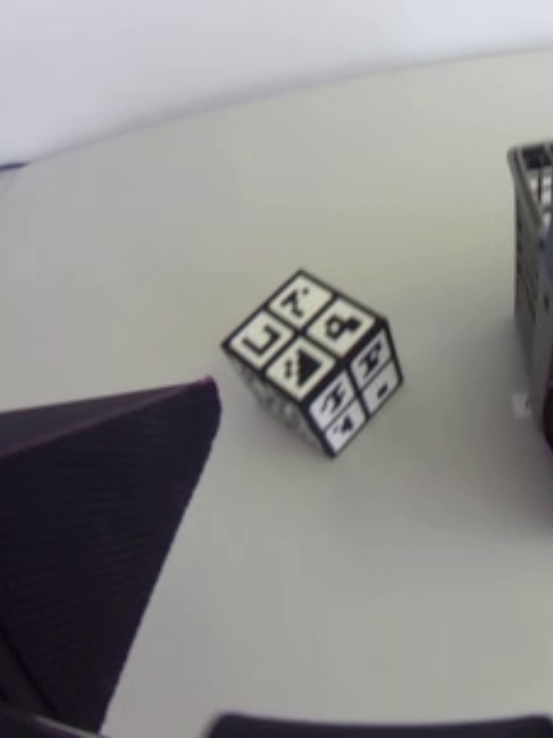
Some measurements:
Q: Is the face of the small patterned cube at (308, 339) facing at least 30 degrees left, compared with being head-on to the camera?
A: no
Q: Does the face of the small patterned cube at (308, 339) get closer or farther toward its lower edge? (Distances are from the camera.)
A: closer
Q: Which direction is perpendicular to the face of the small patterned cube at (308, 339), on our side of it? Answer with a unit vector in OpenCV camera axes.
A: (-0.31, -0.51, -0.80)
